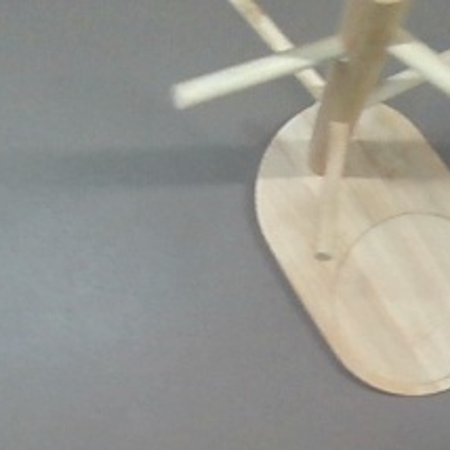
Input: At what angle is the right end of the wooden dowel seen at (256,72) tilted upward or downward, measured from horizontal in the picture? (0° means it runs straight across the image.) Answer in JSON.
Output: {"direction": "up", "degrees": 18}
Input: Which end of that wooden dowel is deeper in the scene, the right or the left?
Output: The right end.
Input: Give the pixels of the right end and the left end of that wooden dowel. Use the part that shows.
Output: (343,44) and (172,99)
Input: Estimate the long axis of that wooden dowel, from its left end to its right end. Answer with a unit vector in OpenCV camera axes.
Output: x=0.87, y=-0.32, z=0.37
